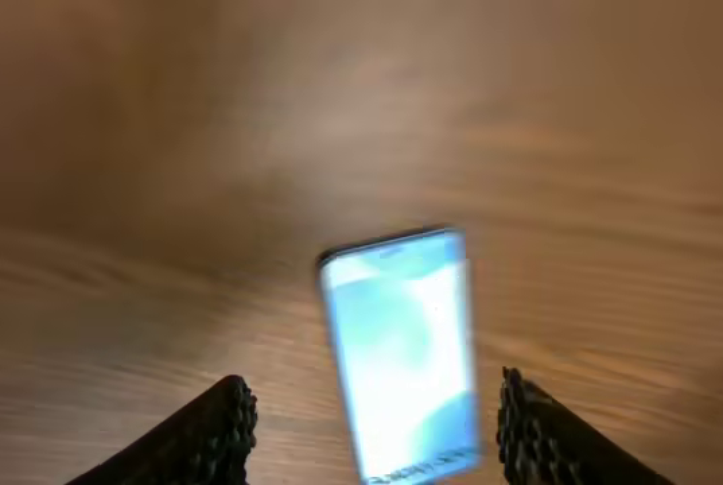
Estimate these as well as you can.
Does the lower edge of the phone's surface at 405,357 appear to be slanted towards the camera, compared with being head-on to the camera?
No.
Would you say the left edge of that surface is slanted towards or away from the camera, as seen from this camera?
Towards.
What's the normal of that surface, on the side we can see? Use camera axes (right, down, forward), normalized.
(0.20, 0.28, -0.94)
